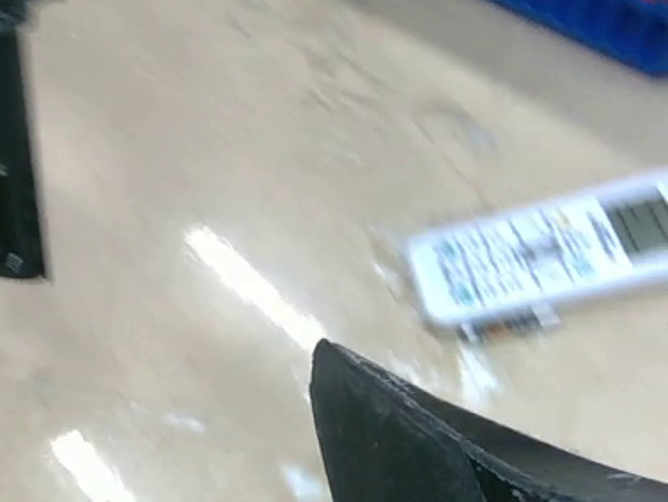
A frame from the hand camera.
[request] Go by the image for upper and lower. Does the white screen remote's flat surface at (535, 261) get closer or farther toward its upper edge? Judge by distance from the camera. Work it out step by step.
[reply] Normal (right, down, forward): (-0.07, -0.37, -0.93)
Result: Farther.
